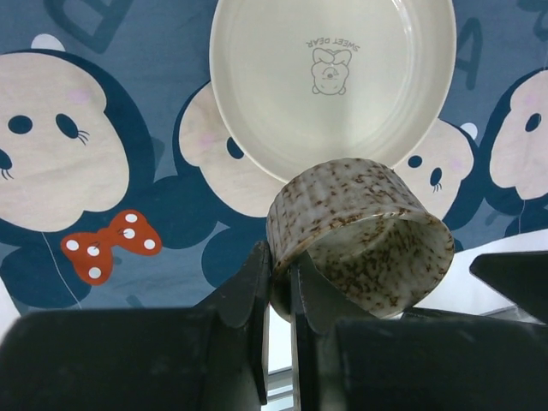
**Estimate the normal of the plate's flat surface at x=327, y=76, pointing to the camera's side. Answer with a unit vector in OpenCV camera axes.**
x=0.21, y=0.37, z=-0.90

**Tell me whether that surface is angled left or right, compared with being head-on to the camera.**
Right

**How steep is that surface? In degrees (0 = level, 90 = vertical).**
0°

